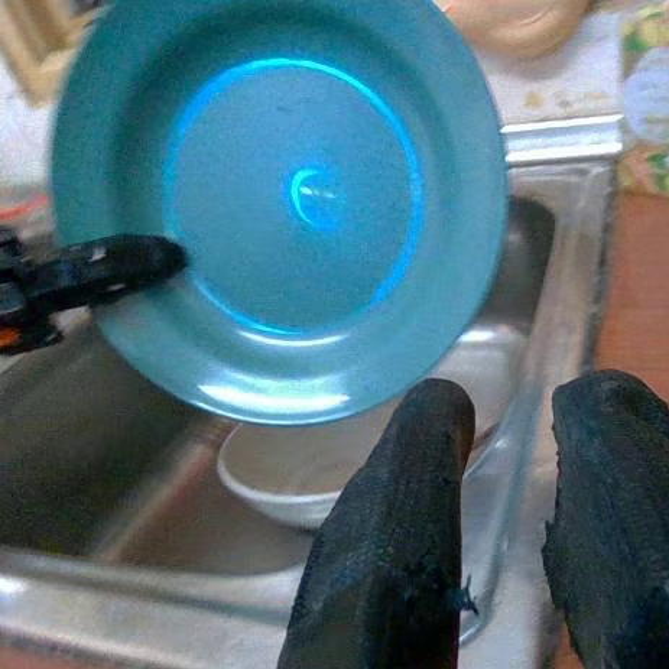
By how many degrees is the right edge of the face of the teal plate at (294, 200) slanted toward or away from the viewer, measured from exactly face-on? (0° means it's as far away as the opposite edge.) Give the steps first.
Normal (right, down, forward): x=-0.38, y=0.20, z=-0.91
Result: toward the viewer by 26°
